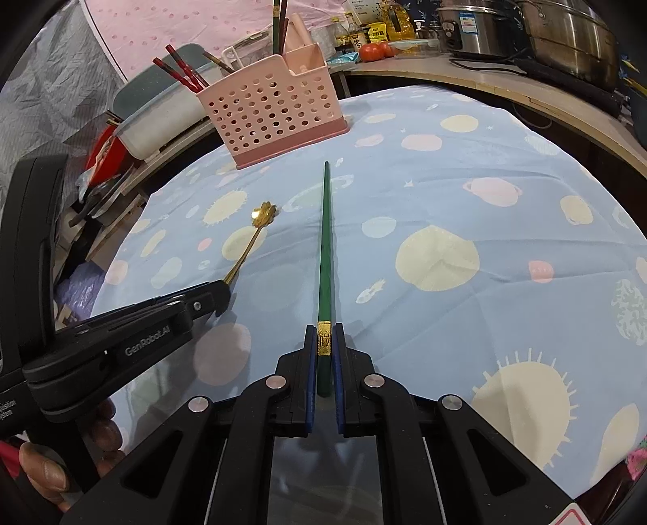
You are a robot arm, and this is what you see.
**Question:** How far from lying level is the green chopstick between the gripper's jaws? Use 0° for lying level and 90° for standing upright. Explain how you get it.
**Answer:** Ends: upper 327,161; lower 324,396
Axis, lower to upper (right, down, forward): x=0.02, y=-0.72, z=0.70
Up: x=-0.31, y=-0.63, z=-0.71
Result: 3 degrees

